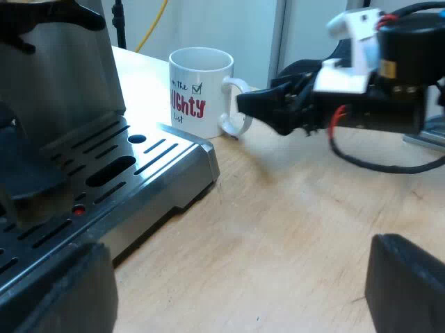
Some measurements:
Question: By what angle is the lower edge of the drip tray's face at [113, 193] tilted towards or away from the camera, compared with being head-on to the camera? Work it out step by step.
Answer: Normal (right, down, forward): x=0.05, y=-0.82, z=-0.57
Result: towards by 52 deg

